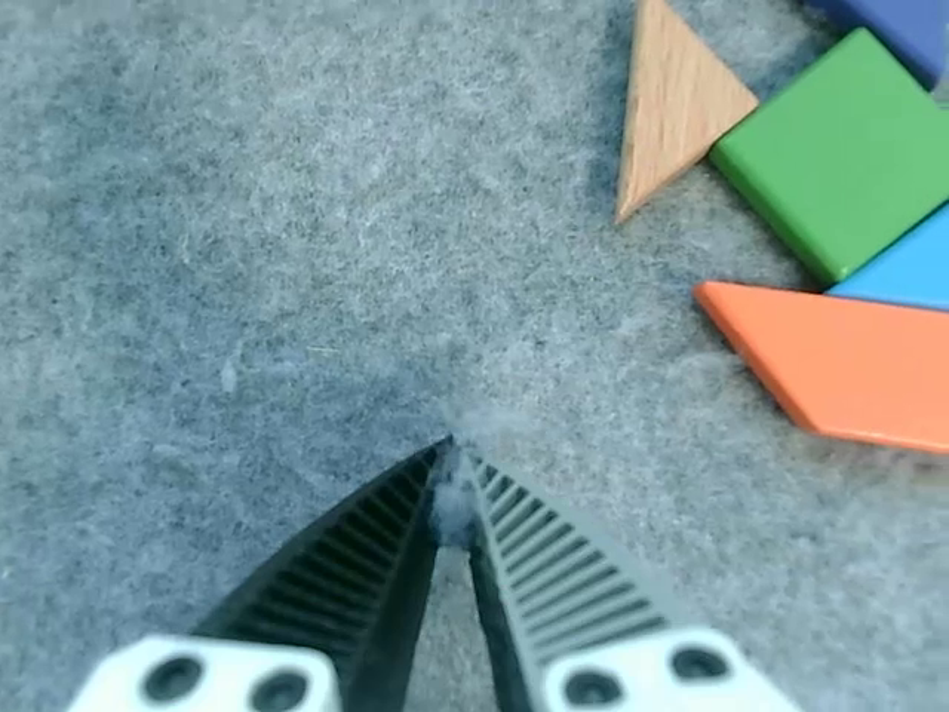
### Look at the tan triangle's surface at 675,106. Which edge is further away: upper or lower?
Upper.

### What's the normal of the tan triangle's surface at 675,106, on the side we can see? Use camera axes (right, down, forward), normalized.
[-0.10, -0.12, -0.99]

